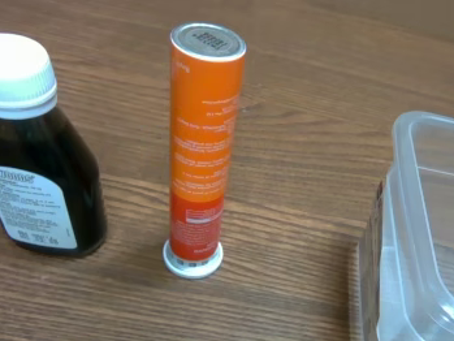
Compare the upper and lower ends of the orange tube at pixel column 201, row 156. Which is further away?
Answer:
Lower.
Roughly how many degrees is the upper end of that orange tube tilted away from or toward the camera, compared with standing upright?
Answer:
0°.
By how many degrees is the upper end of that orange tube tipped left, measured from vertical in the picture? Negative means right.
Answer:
-4
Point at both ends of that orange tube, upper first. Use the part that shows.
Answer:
column 210, row 24 and column 192, row 277
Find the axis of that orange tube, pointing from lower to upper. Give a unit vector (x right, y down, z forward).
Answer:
x=0.11, y=-0.73, z=-0.67
